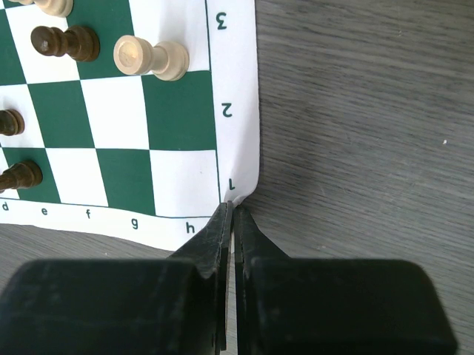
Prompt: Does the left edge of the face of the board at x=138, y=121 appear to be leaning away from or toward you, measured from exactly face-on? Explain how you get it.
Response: Normal (right, down, forward): [-0.28, 0.34, -0.90]
Result: away from me

